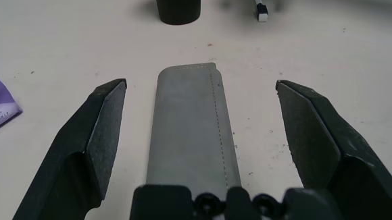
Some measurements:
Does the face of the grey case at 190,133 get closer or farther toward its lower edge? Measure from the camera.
closer
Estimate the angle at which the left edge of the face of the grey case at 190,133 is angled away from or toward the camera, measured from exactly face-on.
away from the camera by 6°
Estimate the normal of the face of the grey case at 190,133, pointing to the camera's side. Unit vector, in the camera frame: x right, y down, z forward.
(-0.07, -0.67, -0.74)
